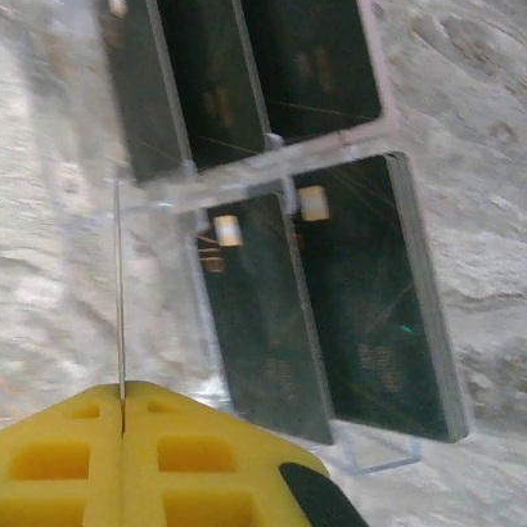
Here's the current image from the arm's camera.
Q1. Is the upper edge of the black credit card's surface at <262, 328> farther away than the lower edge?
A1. no

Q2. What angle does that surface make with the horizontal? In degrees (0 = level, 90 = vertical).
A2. 58°

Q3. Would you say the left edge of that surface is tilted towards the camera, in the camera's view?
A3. no

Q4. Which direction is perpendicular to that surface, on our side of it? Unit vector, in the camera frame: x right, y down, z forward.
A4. (-0.60, 0.21, -0.77)

